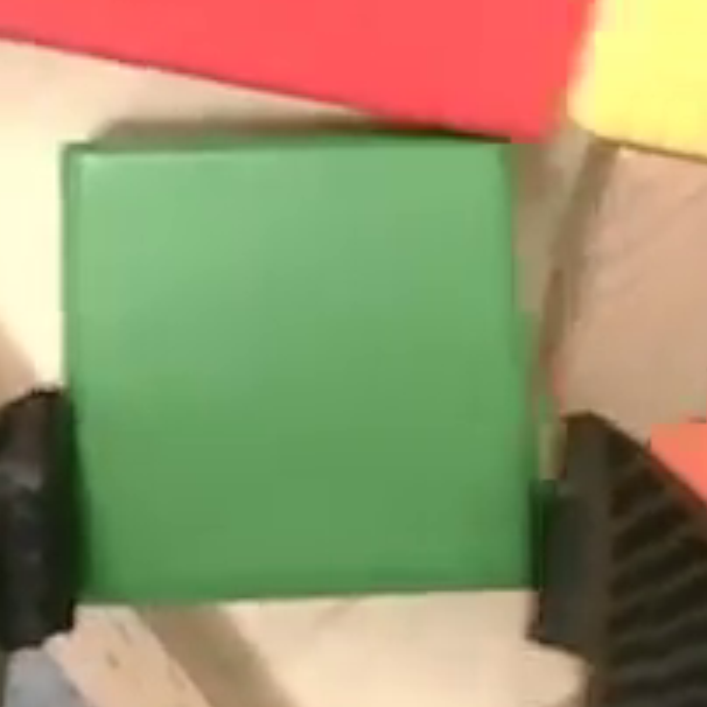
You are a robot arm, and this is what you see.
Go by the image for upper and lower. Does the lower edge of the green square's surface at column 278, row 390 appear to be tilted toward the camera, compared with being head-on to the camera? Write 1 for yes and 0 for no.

0

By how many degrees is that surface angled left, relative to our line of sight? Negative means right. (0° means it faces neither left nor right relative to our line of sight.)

-3

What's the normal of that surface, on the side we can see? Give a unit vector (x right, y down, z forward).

x=0.11, y=0.18, z=-0.98

